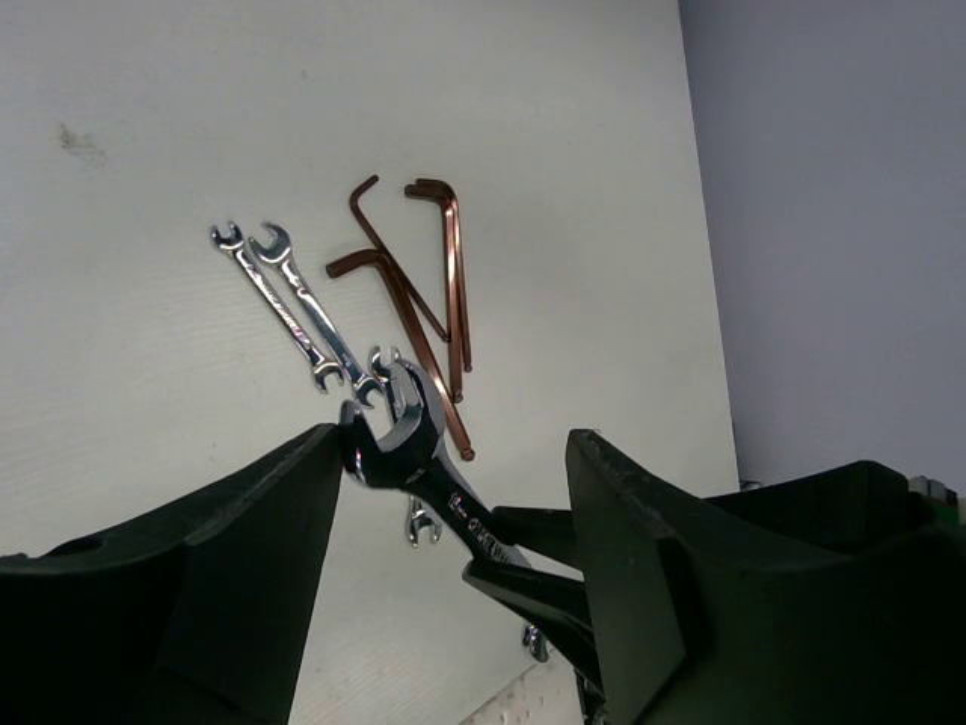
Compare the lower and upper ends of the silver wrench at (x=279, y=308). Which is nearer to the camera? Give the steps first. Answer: Ends: lower (x=336, y=385); upper (x=217, y=224)
Axis, upper to lower (right, down, forward): x=0.47, y=0.79, z=0.40
Result: upper
